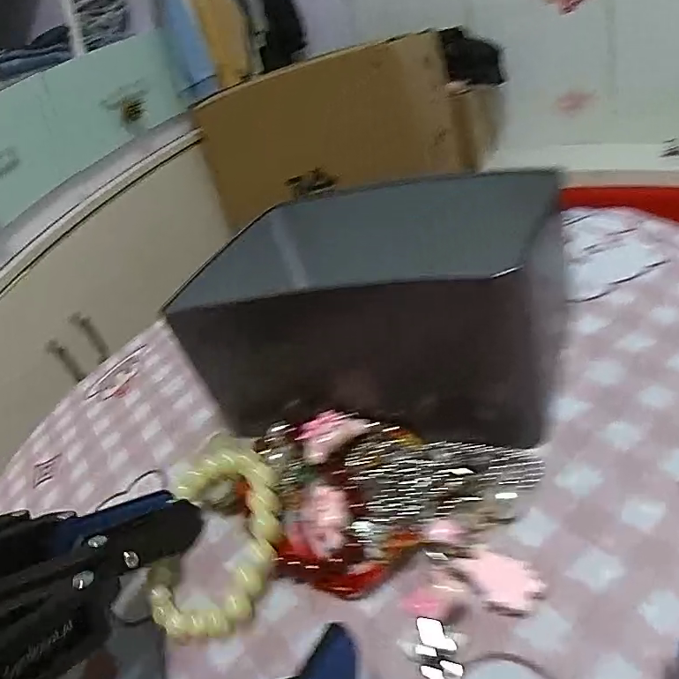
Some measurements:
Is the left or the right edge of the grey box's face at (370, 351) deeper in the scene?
The left edge.
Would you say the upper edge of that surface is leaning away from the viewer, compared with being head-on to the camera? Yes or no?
No.
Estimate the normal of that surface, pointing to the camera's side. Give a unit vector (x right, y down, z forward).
[-0.40, 0.60, -0.70]
